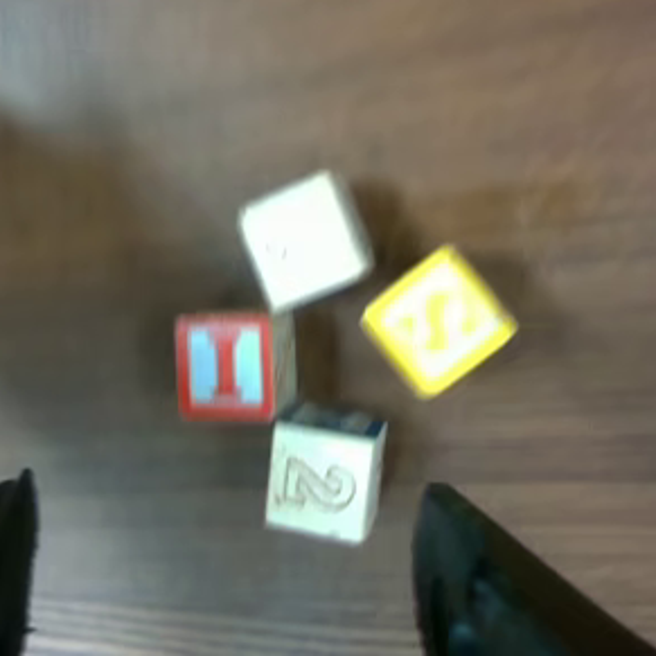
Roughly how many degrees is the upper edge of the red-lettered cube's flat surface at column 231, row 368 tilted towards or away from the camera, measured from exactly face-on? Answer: 11 degrees towards
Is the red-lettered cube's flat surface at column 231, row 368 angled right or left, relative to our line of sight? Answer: left
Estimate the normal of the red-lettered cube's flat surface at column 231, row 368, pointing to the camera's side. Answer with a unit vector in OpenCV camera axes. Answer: [-0.19, 0.13, -0.97]
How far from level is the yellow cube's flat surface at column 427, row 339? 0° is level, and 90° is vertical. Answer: 2 degrees
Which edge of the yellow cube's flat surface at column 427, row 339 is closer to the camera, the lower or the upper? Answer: upper
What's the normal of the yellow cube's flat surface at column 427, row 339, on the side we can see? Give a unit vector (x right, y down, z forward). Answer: [-0.17, 0.15, -0.98]
